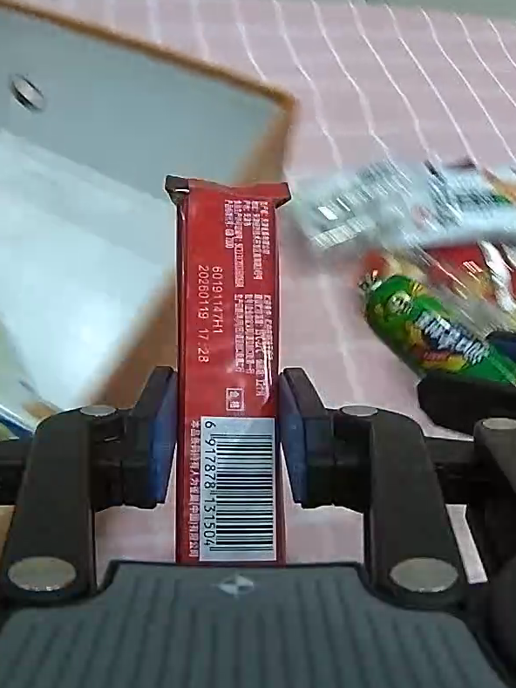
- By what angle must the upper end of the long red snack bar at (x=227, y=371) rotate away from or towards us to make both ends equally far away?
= Turn it 15° towards us
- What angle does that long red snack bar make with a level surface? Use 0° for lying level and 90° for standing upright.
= 14°
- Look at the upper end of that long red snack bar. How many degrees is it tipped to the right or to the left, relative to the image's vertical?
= 0°
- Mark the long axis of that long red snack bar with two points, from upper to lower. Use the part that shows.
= (x=227, y=177) and (x=228, y=564)
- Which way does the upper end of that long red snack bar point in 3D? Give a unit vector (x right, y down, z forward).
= x=-0.02, y=-0.96, z=0.27
